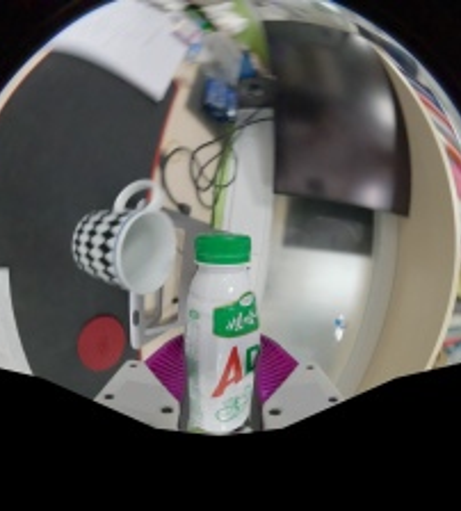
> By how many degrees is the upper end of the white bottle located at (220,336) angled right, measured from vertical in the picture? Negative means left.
2
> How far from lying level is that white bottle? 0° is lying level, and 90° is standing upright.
5 degrees
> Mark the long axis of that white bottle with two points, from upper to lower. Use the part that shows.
(224,235) and (215,432)
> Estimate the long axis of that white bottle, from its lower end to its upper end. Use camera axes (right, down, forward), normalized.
(0.04, -1.00, -0.01)
